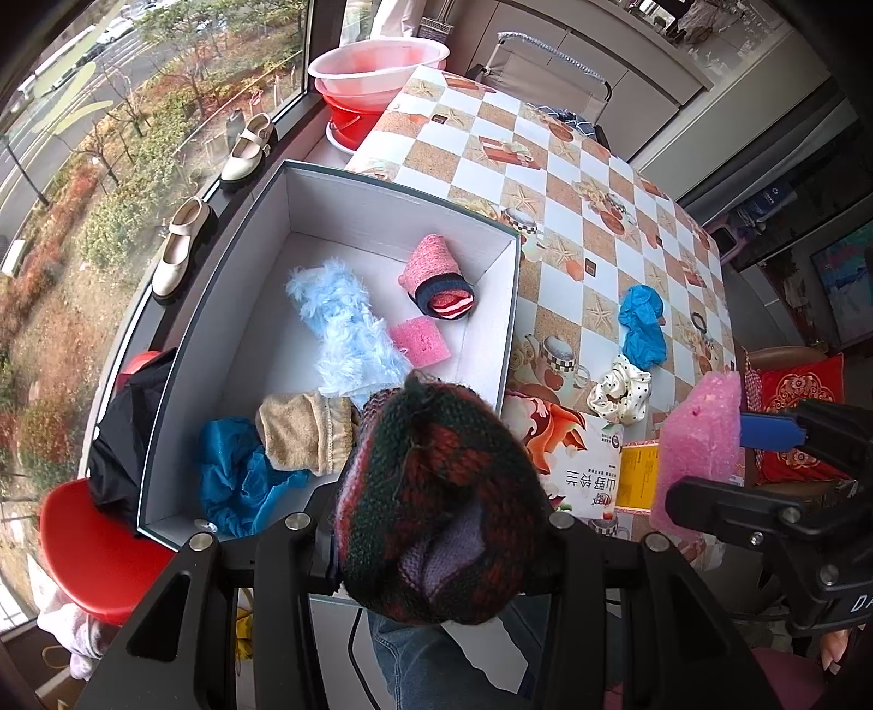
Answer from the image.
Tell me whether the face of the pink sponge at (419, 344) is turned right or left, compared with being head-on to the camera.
right
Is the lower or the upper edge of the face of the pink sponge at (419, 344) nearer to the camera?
lower
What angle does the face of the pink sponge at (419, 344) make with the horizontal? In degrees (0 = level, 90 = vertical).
3 degrees
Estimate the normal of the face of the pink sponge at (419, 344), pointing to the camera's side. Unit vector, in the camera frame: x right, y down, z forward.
[0.32, -0.29, -0.90]
